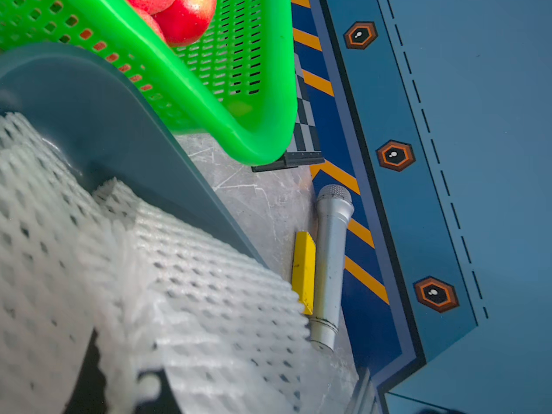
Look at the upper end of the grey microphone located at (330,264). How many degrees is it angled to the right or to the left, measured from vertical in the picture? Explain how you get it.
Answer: Ends: upper (335,184); lower (323,352)
Result: 4 degrees right
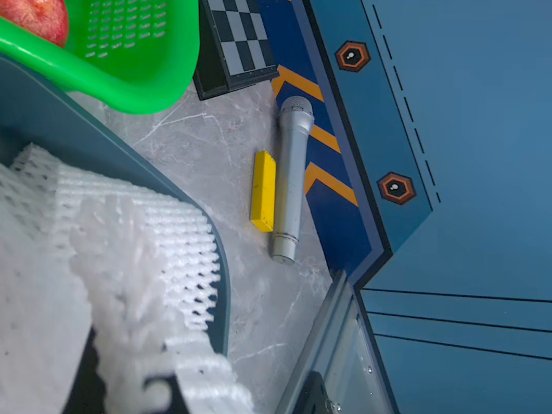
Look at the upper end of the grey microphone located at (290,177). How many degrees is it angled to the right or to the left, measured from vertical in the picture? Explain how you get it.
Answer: Ends: upper (297,96); lower (282,263)
Result: 5 degrees right
